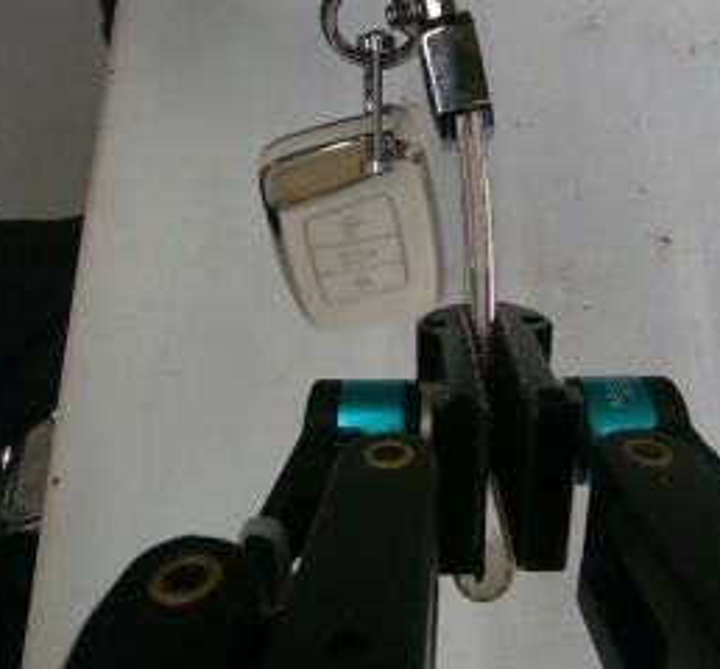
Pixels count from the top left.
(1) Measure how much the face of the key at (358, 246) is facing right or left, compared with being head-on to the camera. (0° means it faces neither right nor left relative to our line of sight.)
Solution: left by 2°
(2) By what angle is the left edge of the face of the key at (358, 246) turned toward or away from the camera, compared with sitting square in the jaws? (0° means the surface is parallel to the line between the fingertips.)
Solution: toward the camera by 3°
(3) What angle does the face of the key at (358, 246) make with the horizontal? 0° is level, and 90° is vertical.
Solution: 56°
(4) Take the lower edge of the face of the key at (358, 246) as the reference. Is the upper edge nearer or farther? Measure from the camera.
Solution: nearer
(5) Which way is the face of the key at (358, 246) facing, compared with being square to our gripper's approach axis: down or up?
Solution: down
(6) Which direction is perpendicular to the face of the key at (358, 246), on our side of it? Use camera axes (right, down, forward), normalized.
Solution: x=-0.02, y=0.60, z=-0.80
